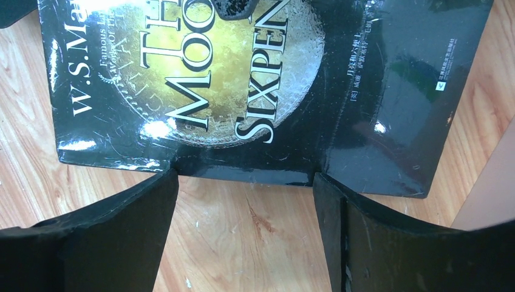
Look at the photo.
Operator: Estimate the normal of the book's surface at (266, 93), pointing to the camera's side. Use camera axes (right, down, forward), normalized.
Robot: x=0.02, y=0.31, z=-0.95
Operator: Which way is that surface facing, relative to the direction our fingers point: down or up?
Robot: Up
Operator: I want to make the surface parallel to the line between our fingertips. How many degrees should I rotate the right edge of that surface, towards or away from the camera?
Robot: Turn it towards the camera by 1°
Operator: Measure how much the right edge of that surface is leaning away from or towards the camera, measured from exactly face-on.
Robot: Away from the camera by 3°
